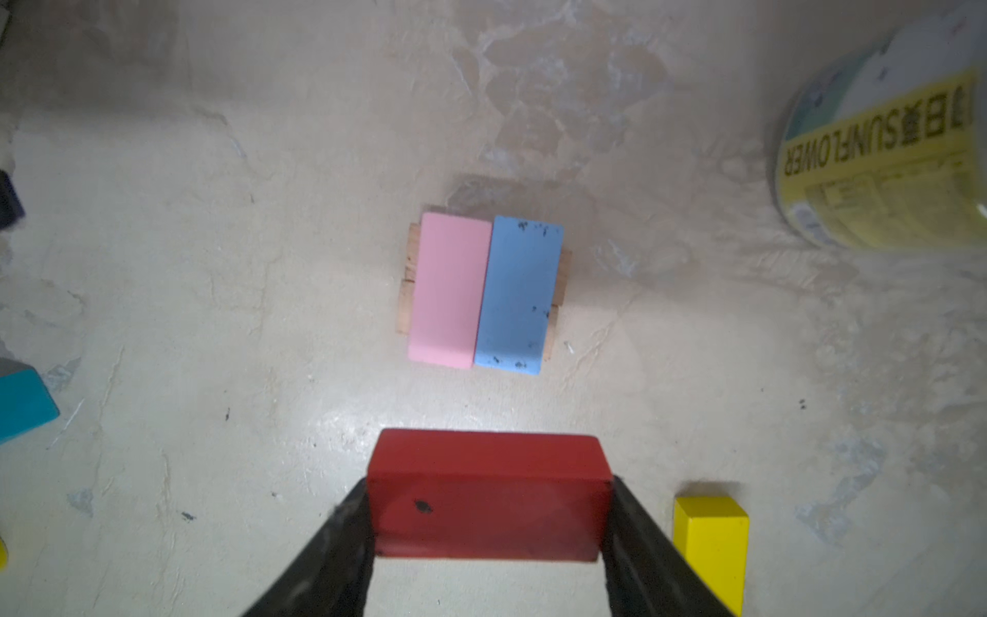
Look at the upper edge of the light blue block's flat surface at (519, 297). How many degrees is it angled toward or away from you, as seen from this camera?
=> 7° toward
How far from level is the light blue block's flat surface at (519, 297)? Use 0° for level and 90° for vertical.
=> 0°
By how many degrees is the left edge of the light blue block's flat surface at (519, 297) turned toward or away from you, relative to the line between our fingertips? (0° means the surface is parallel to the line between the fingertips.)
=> 3° away
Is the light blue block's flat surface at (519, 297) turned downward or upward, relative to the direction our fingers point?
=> up
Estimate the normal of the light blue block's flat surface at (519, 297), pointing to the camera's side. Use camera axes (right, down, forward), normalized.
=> [-0.02, 0.15, -0.99]
